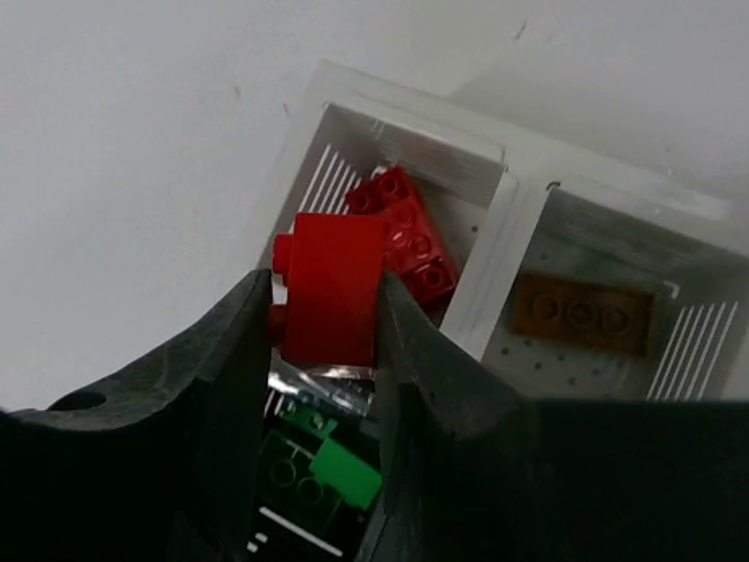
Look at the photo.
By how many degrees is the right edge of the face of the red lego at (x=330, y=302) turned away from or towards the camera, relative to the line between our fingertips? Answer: away from the camera by 2 degrees
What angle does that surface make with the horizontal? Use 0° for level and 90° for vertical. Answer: 15 degrees
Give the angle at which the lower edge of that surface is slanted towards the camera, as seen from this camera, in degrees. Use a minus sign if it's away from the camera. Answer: 1
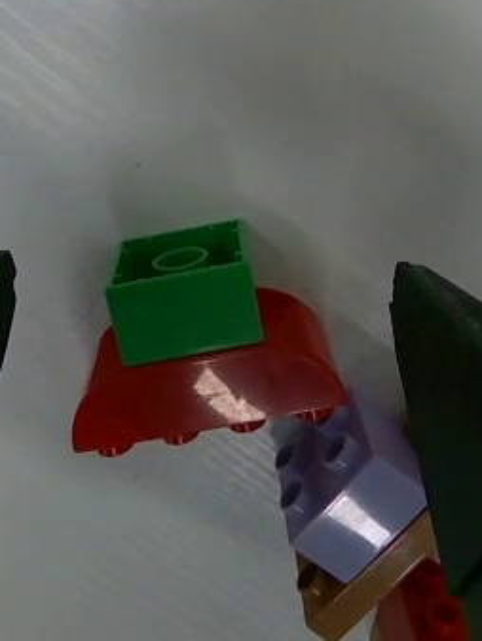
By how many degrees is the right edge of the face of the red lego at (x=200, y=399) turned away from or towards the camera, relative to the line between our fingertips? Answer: away from the camera by 2 degrees
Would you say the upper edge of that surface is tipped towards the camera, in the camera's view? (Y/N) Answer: Y
